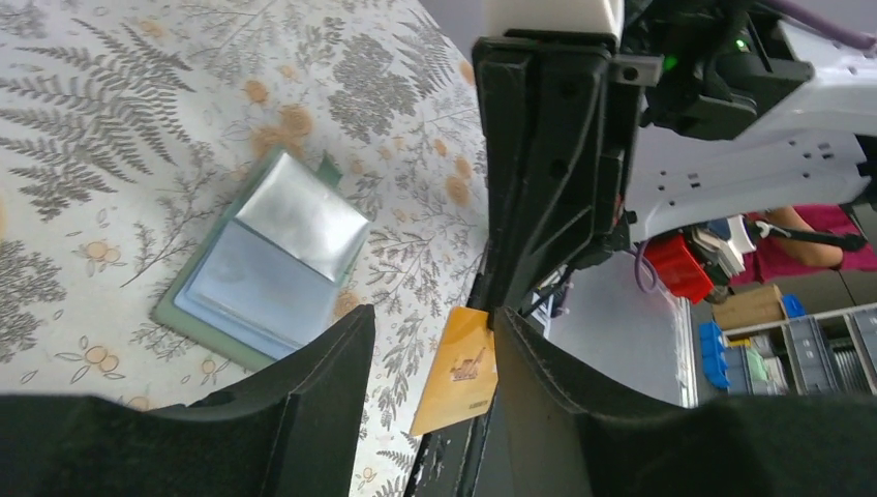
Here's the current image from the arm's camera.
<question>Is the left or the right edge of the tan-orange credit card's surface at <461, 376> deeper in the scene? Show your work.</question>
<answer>Normal (right, down, forward): [0.78, 0.25, -0.57]
Result: Right.</answer>
